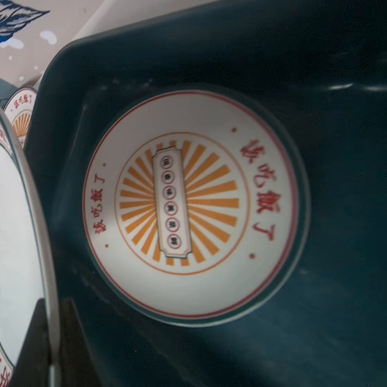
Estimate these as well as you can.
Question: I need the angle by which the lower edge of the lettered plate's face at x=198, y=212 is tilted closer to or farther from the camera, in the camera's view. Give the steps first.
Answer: Normal (right, down, forward): (-0.27, -0.07, -0.96)
Result: closer by 1°

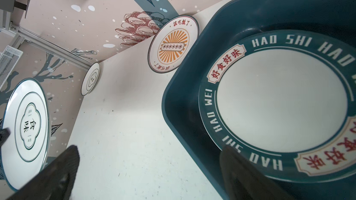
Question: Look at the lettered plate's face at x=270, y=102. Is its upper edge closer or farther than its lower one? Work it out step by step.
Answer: Normal (right, down, forward): (-0.58, -0.29, -0.76)
Result: farther

